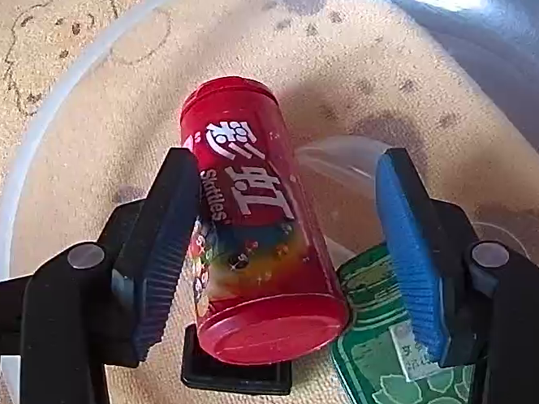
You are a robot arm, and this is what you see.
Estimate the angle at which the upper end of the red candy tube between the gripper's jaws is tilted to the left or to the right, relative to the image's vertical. To the left by 10°
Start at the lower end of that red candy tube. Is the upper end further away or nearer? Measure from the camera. Further away
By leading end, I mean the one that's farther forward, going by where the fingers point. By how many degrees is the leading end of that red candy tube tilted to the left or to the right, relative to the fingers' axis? To the left by 11°
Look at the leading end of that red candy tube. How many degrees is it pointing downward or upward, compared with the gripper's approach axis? Upward by 17°
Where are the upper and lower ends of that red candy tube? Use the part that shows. (228, 76) and (279, 362)
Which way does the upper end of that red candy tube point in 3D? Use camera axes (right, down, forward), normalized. [-0.16, -0.76, 0.63]
